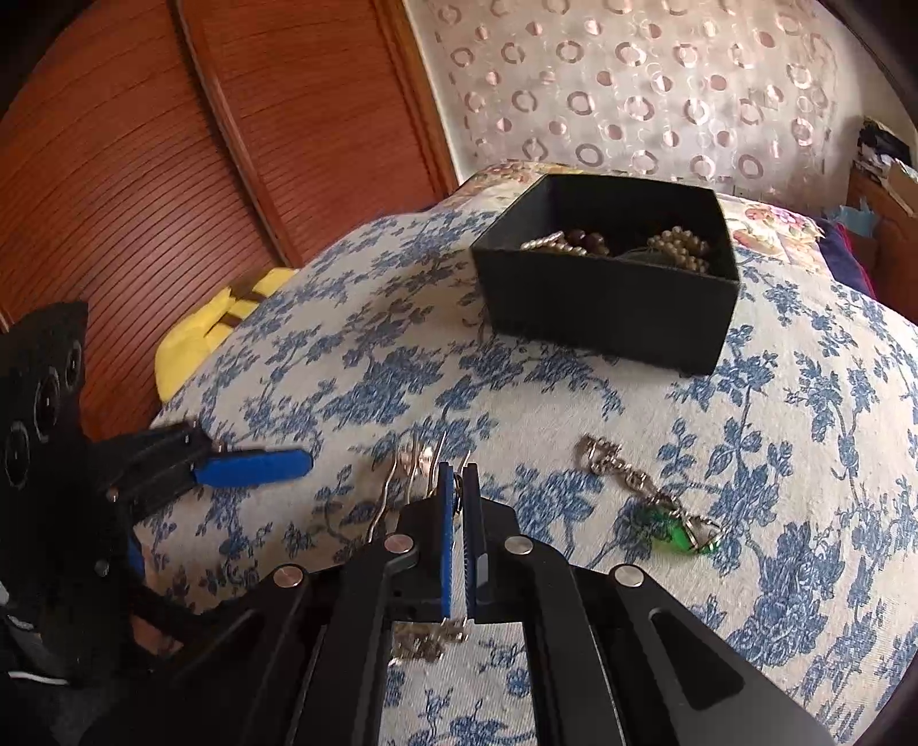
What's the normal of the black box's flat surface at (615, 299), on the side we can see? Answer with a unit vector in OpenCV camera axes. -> (-0.48, 0.72, -0.50)
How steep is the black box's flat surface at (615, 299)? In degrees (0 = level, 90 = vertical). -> 89 degrees.
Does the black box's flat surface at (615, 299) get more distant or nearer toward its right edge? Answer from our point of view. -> Nearer.
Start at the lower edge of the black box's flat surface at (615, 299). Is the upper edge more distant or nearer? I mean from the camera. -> Nearer.
